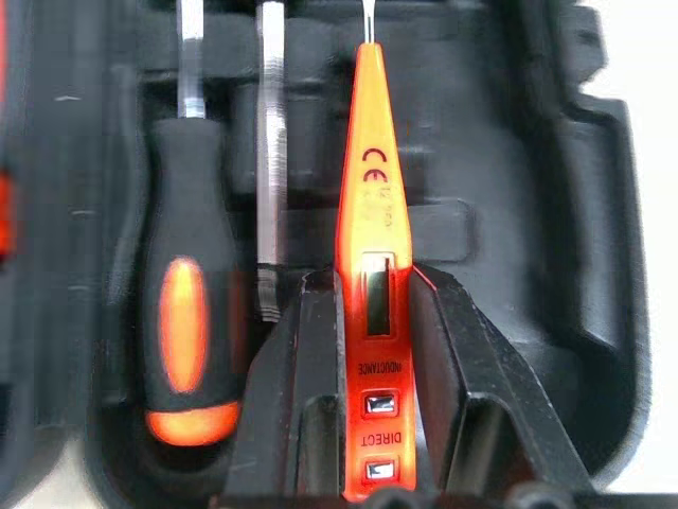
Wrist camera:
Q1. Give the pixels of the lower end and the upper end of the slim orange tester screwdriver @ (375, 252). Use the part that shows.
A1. (384, 501) and (365, 2)

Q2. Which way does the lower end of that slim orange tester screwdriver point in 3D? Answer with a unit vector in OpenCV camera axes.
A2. x=0.02, y=0.99, z=-0.14

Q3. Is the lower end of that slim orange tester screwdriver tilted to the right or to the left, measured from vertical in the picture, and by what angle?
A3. 2° right

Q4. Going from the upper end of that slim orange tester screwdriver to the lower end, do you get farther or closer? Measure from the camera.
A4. Closer

